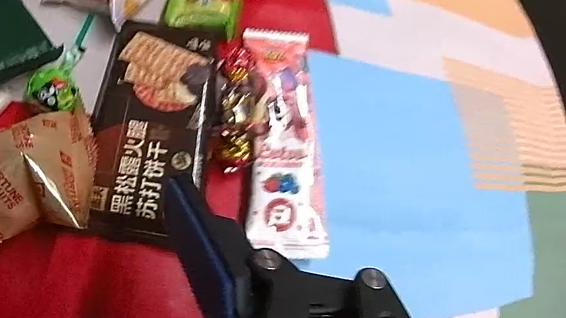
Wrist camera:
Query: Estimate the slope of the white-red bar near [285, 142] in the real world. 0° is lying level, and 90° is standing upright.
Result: 1 degree.
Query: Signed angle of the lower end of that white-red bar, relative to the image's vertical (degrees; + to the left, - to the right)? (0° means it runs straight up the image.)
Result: -2
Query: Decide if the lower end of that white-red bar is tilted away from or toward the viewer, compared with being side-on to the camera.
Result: Toward the viewer.
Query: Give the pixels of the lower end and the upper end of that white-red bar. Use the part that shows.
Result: [282, 261] and [275, 24]
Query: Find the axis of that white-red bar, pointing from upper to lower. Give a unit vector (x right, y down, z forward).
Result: (0.03, 0.89, -0.45)
